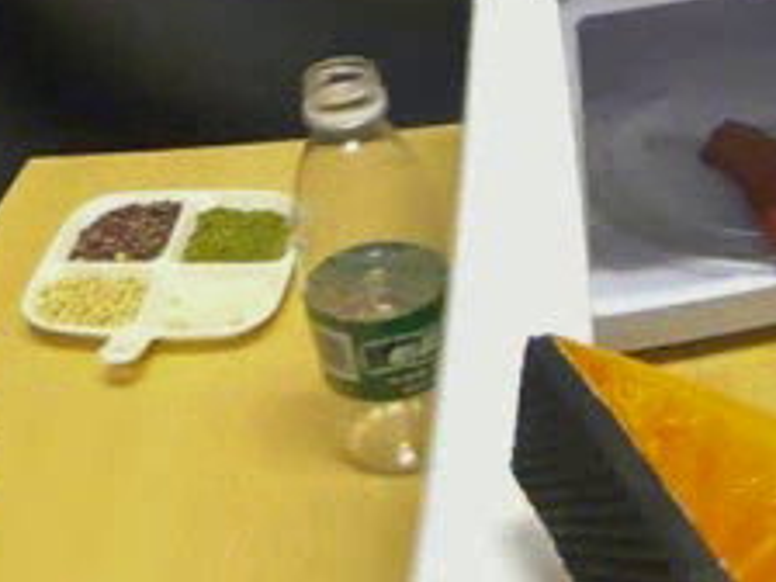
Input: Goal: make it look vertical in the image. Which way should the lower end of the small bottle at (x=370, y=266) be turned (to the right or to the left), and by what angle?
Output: Turn it left by 7°.
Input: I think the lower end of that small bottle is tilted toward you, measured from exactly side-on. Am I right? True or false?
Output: False.
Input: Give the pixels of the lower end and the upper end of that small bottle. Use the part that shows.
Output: (x=395, y=474) and (x=344, y=57)
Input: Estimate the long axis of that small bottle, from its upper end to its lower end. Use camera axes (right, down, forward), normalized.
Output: x=0.09, y=0.87, z=0.48
